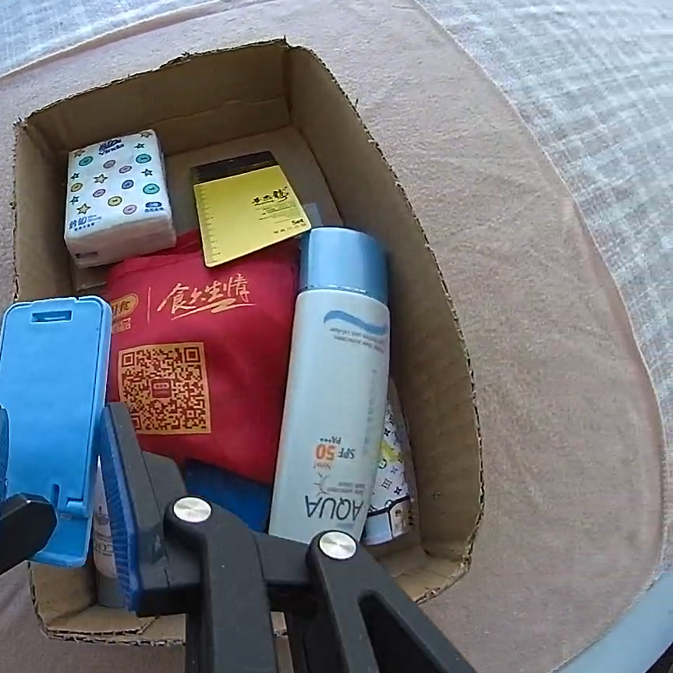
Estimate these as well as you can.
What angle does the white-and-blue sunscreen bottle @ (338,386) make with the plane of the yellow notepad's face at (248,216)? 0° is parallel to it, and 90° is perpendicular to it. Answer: 27 degrees.
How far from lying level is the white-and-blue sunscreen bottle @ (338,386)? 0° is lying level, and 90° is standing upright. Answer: 4 degrees.
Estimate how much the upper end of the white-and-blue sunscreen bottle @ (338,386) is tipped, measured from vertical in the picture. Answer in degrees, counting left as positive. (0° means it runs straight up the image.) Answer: -4
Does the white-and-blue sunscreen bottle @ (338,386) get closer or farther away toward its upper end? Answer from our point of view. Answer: Farther away.
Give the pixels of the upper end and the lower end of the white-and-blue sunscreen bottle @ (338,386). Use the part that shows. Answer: (339,227) and (316,544)
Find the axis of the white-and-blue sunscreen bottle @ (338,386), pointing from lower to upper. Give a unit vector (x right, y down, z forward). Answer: x=0.02, y=-0.96, z=0.26
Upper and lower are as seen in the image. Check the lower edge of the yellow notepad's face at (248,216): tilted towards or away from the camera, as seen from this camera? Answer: Towards.
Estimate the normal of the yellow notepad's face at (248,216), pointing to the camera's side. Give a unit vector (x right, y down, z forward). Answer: x=-0.03, y=-0.67, z=-0.74
